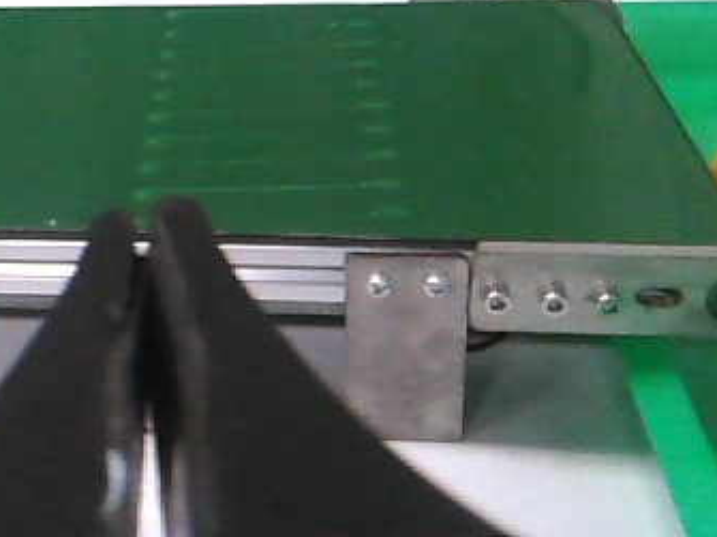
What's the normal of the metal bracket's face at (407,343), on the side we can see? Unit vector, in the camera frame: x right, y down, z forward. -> (0.00, 0.65, -0.76)
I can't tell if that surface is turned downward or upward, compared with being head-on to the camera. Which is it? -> down
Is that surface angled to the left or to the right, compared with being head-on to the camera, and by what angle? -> right by 2°
